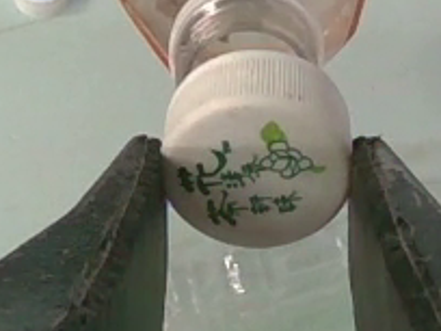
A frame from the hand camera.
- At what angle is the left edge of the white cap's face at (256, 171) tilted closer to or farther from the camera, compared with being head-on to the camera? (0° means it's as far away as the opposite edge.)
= 2° closer to the camera
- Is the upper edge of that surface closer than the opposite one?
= yes
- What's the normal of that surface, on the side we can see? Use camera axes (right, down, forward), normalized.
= [0.00, 0.54, -0.84]
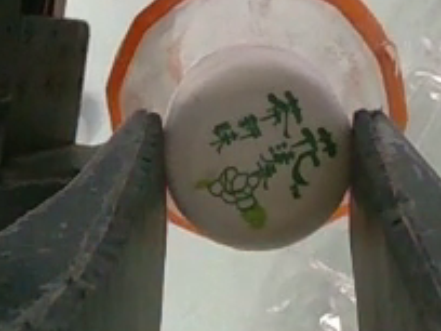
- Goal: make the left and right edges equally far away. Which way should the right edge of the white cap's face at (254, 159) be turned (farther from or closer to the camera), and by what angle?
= turn it 6° closer to the camera
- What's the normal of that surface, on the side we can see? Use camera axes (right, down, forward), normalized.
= [0.06, 0.34, -0.94]
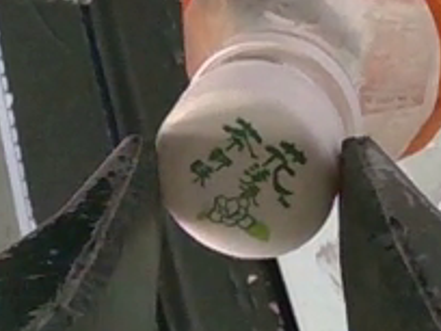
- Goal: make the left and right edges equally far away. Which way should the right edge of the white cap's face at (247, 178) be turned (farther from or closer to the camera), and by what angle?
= turn it 2° farther from the camera
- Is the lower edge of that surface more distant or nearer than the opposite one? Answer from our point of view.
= more distant
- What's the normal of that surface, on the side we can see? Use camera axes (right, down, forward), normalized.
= [-0.07, 0.37, -0.93]
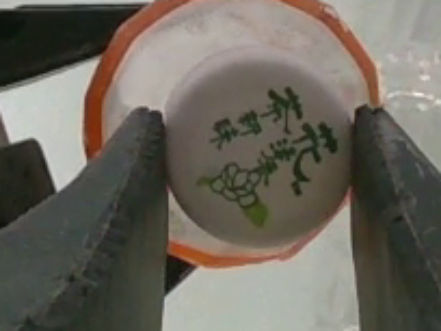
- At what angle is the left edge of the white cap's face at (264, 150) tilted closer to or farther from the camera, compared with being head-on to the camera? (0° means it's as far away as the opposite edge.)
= 5° closer to the camera
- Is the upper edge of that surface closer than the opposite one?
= yes
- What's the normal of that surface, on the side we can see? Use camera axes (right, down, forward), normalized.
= [0.05, 0.24, -0.97]
